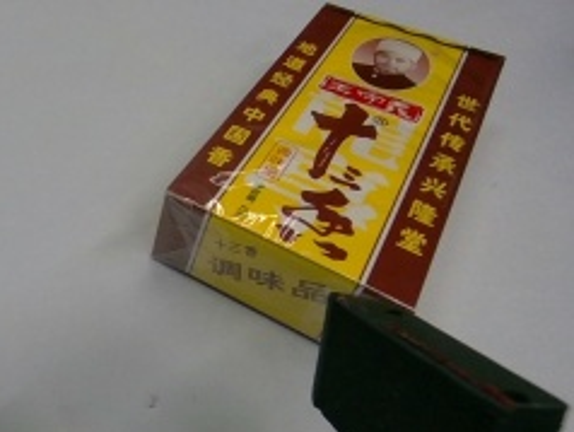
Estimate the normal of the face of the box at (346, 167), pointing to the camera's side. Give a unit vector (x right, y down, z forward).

(0.32, -0.68, -0.66)

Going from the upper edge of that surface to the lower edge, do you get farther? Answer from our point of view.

No

